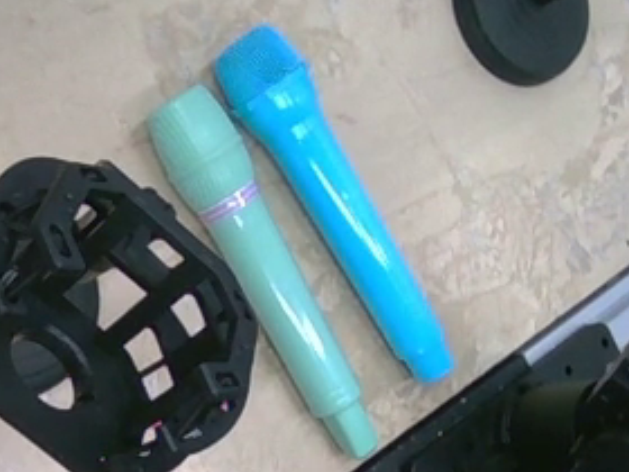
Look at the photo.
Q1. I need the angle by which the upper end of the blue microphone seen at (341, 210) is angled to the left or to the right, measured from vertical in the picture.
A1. left by 31°

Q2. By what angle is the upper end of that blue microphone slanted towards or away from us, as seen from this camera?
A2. towards by 13°

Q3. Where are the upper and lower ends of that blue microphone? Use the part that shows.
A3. (238, 40) and (442, 378)

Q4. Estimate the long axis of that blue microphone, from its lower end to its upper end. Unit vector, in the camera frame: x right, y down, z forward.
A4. [-0.51, -0.83, -0.23]

